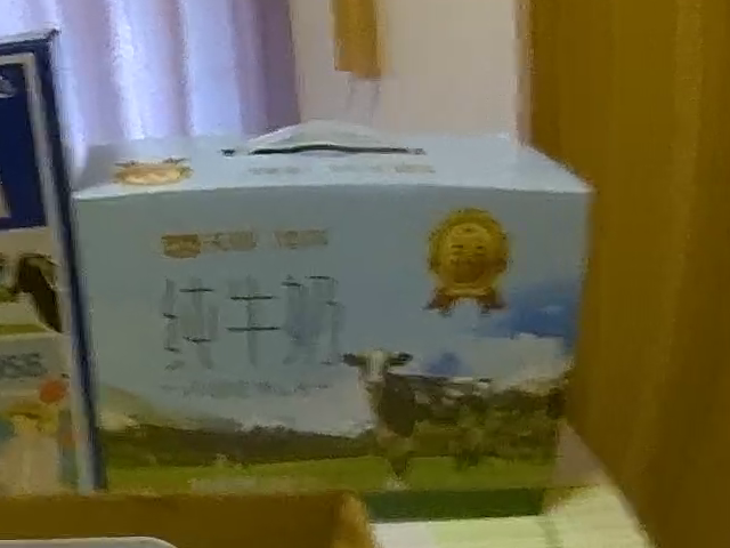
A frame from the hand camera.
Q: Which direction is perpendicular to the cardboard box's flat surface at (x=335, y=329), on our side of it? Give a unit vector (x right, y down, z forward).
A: x=0.20, y=0.33, z=-0.92
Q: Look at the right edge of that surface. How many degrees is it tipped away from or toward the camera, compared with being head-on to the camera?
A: away by 10 degrees
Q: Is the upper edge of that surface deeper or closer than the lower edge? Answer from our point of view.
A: closer
